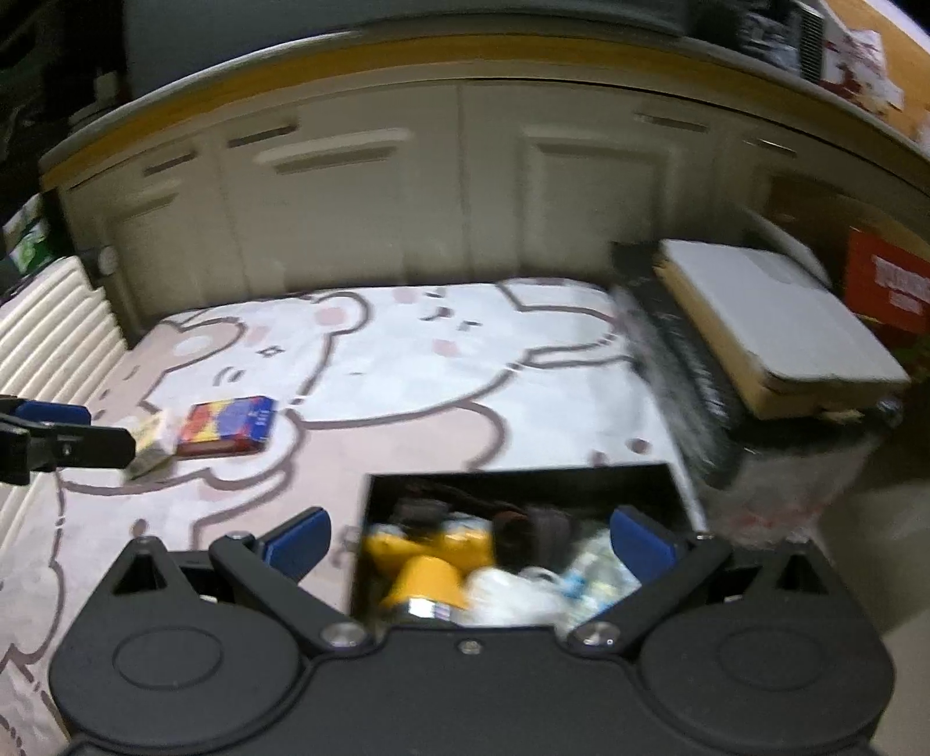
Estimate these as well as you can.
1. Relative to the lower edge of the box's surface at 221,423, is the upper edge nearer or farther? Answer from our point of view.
farther
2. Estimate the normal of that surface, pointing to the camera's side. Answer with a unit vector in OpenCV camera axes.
(-0.07, -0.77, -0.63)
